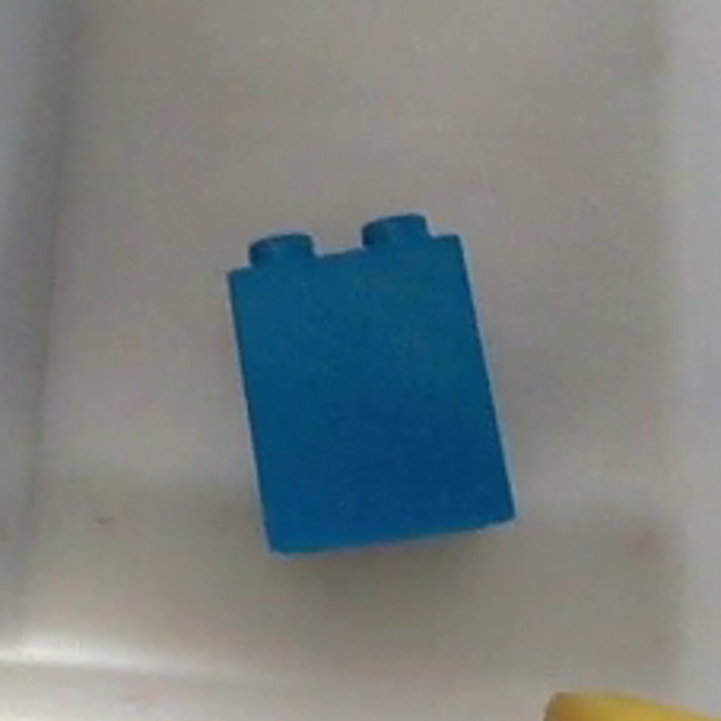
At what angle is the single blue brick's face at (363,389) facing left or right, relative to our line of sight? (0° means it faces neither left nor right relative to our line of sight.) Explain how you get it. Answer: Normal (right, down, forward): x=0.01, y=-0.17, z=-0.99
Result: right by 1°
